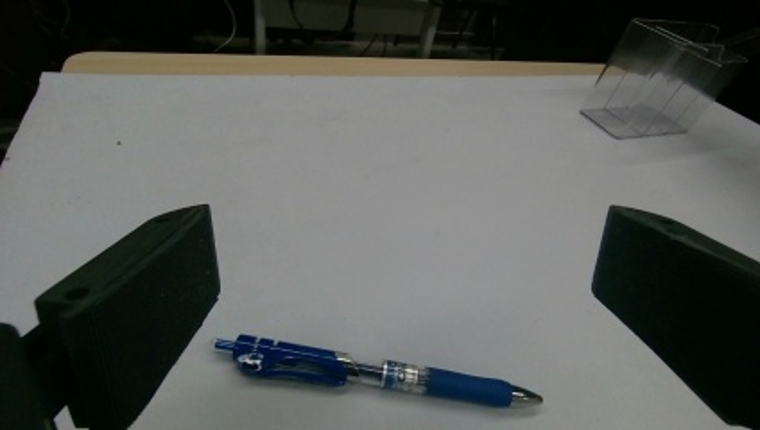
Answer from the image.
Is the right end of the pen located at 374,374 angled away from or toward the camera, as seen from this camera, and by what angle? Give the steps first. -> Ends: right 542,398; left 210,350
Axis, left to right (right, down, forward): (0.99, 0.16, 0.03)
Result: 5 degrees away.
